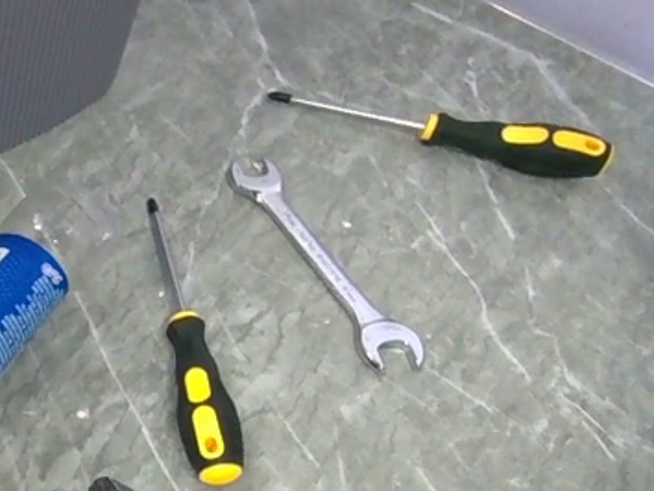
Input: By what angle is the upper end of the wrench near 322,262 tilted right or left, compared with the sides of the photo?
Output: 38 degrees left
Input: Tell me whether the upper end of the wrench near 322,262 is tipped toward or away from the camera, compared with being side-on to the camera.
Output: away
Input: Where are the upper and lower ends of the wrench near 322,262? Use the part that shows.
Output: 239,156 and 410,374
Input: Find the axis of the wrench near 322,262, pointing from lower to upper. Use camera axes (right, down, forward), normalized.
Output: (-0.55, -0.74, 0.39)
